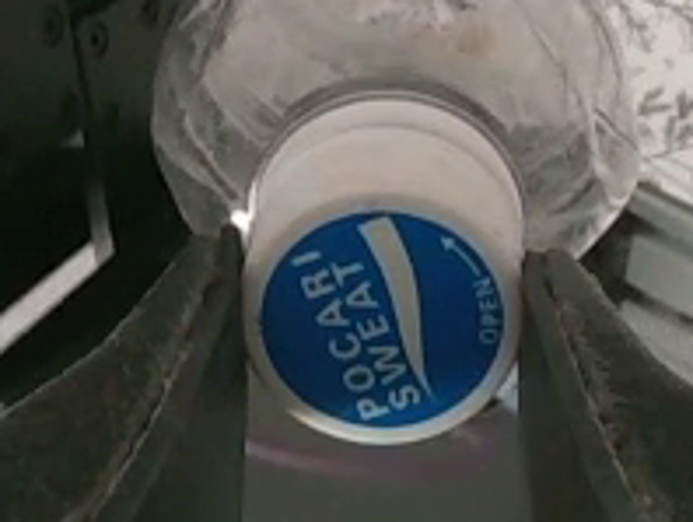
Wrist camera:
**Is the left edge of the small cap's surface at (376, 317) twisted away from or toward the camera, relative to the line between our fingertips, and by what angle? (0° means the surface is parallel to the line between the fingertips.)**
3 degrees away from the camera

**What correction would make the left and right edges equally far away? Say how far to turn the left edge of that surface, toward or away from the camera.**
turn it 5 degrees toward the camera

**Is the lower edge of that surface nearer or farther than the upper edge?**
farther

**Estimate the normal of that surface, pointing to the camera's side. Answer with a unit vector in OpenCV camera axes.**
[-0.09, 0.42, -0.90]

